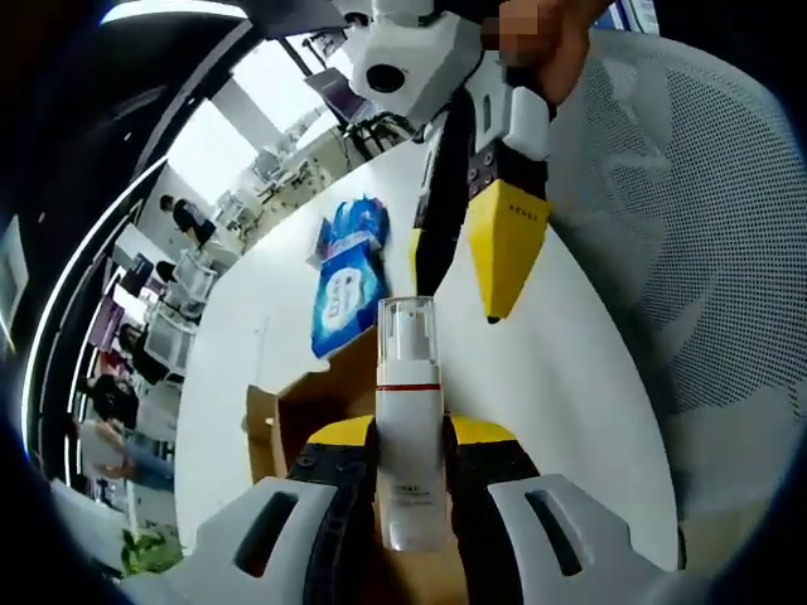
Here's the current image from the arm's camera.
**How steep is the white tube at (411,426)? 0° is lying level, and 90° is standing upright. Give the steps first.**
Ends: lower (414,551); upper (409,298)
Axis, upper to lower (right, down, forward): (0.00, 0.90, -0.43)
Up: (-0.49, -0.49, -0.72)
Result: 8°.

